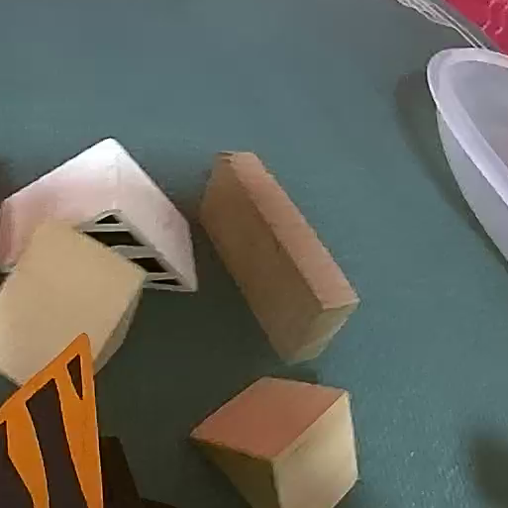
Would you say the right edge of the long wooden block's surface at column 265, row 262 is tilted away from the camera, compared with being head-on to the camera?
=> no
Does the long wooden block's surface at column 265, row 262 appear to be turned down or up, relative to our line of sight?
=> down
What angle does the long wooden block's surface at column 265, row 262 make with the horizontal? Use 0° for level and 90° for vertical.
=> 89 degrees
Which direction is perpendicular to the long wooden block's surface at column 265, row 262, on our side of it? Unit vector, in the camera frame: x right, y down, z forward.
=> (-0.81, 0.14, -0.57)
